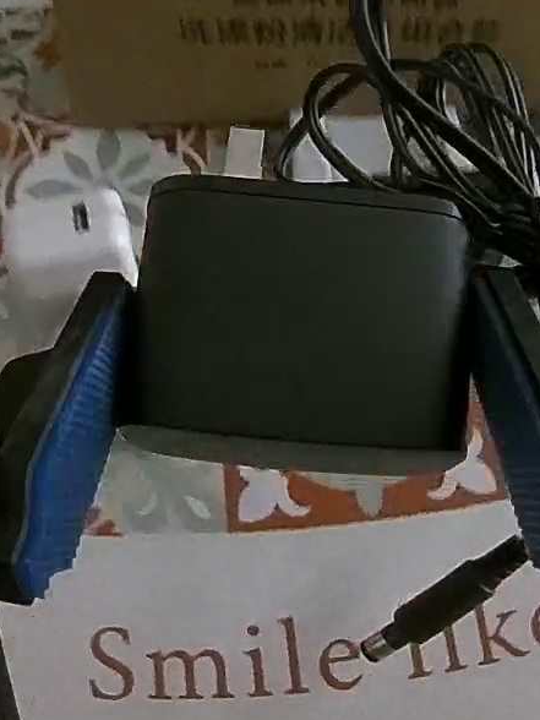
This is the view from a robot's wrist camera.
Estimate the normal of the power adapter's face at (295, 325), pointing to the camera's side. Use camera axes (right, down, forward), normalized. x=-0.03, y=-0.17, z=-0.99
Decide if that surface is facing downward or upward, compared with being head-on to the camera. Up
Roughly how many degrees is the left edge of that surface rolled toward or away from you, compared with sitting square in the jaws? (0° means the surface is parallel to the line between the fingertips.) 1° away
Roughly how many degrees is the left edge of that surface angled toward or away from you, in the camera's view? 0°
